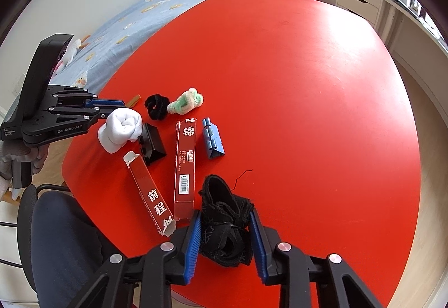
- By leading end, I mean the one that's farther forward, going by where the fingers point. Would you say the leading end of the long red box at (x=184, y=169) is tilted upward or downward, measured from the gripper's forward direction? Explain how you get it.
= Ends: upper (x=188, y=117); lower (x=183, y=221)
Axis, lower to upper (right, down, forward): (-0.04, -0.91, 0.42)
Fingers: (0.00, -0.16, 0.99)
Result: upward
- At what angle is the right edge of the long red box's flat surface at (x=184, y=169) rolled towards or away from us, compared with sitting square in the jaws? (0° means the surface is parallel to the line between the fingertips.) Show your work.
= Normal (right, down, forward): (-0.07, -0.42, -0.91)
Line between the fingertips: (1.00, 0.00, 0.00)
Result: 4 deg towards us
